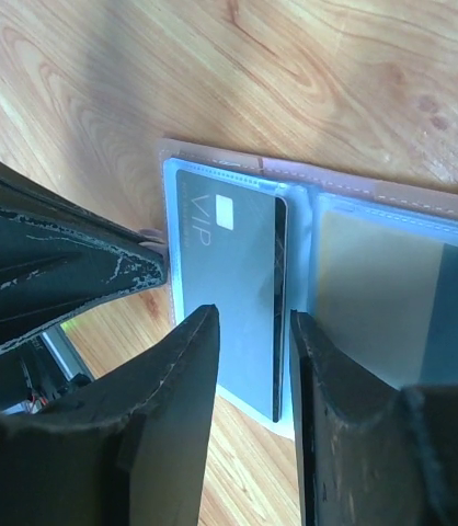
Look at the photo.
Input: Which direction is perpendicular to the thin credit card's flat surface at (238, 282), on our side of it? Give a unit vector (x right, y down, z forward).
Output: (-0.74, 0.28, -0.61)
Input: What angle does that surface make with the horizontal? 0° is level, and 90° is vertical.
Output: 1 deg.
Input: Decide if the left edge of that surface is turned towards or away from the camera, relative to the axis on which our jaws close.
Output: Away from the camera.
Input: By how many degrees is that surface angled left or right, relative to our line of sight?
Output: 50 deg left.
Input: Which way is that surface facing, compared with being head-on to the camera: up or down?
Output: Down.
